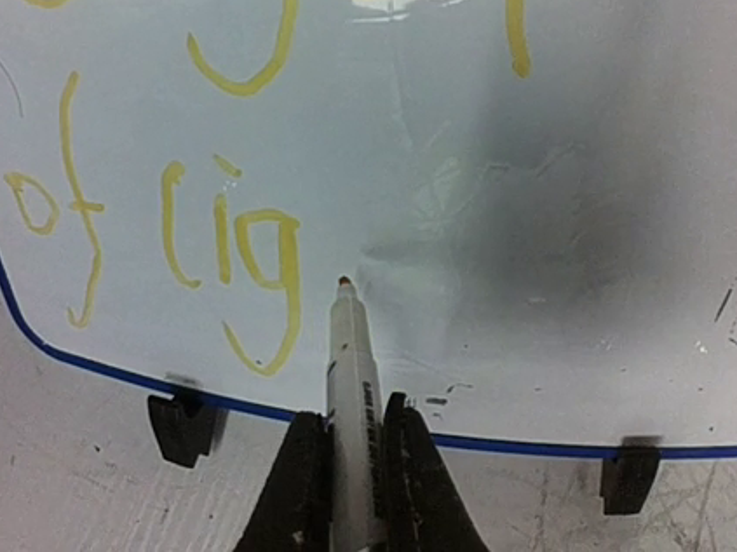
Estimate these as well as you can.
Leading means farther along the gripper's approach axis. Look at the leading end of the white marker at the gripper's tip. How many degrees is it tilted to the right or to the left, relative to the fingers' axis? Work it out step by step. Ends: upper (348, 277); lower (363, 550)
Axis, lower to upper (right, down, forward): x=-0.05, y=-0.43, z=0.90
Fingers: x=-0.02, y=-0.64, z=0.77
Result: 2° left
